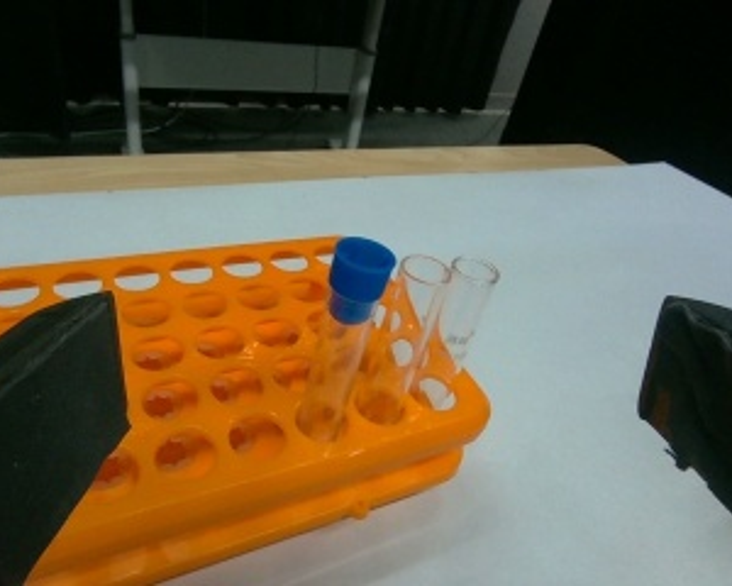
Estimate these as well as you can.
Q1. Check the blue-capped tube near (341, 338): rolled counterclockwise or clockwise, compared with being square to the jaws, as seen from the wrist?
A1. CW

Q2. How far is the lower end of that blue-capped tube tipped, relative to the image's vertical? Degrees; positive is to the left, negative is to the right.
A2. 16

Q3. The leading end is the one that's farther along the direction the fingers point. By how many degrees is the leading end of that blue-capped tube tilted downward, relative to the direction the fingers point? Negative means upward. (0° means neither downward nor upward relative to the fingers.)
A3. 69

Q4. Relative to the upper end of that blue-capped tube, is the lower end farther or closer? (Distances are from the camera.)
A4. farther

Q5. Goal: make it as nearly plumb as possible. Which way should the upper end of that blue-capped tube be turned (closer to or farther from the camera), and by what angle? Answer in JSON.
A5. {"turn": "farther", "degrees": 1}

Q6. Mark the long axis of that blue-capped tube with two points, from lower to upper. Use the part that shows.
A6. (312, 439) and (369, 240)

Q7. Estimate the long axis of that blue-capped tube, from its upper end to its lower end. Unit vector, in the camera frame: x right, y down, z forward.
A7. x=-0.23, y=0.76, z=0.61

